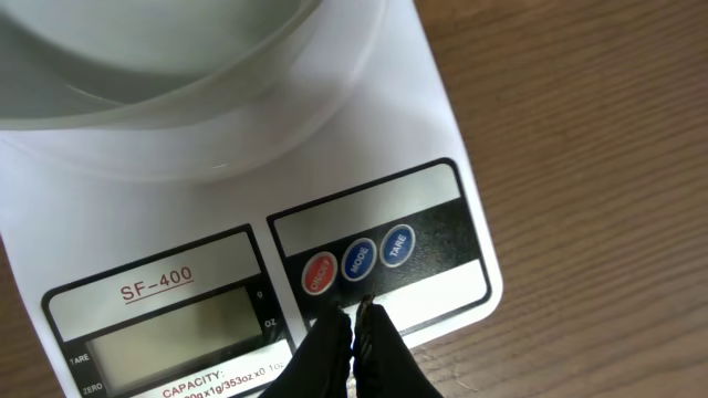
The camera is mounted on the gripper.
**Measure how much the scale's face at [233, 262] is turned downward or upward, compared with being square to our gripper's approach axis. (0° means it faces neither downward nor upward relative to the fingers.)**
Up by 23 deg

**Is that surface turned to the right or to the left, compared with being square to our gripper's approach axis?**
Right

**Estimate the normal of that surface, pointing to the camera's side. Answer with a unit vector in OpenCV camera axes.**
x=0.13, y=0.05, z=-0.99

